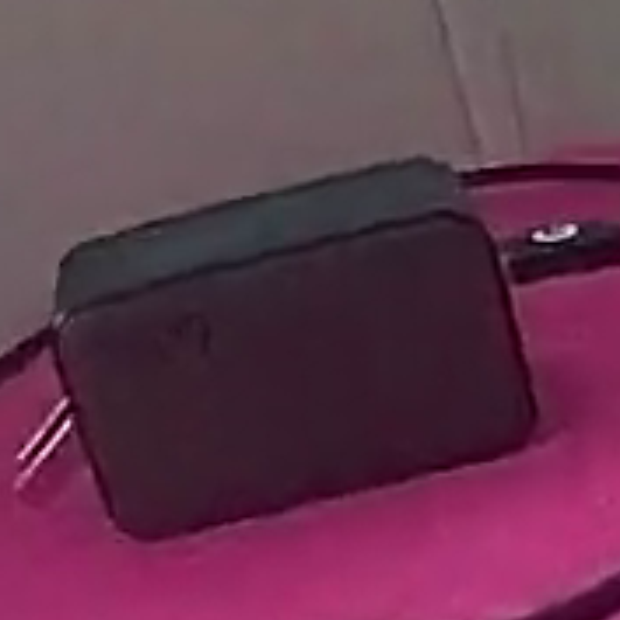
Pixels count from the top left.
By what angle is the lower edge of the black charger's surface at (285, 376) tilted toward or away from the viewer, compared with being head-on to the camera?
16 degrees away
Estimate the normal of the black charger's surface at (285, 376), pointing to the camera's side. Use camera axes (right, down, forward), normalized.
x=0.06, y=0.25, z=-0.97
